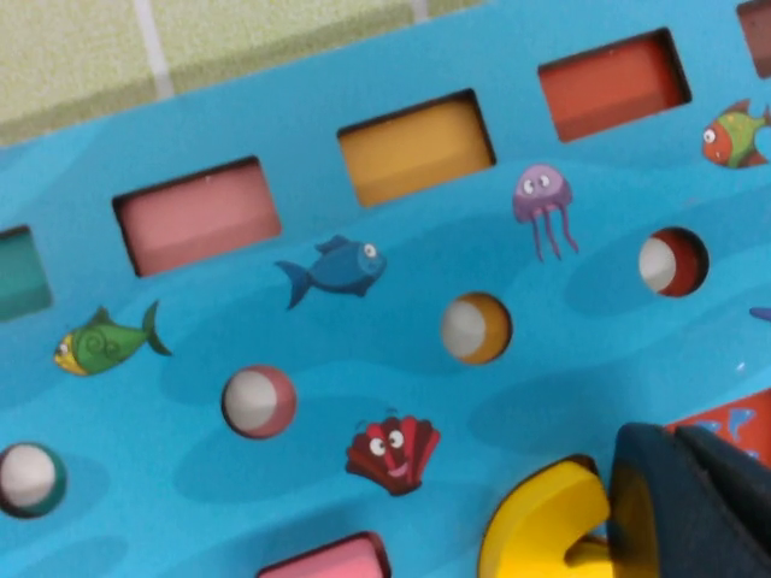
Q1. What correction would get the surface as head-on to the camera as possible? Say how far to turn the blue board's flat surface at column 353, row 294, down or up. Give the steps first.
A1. Normal (right, down, forward): x=0.08, y=-0.06, z=-0.99
Result: Turn it 3° down

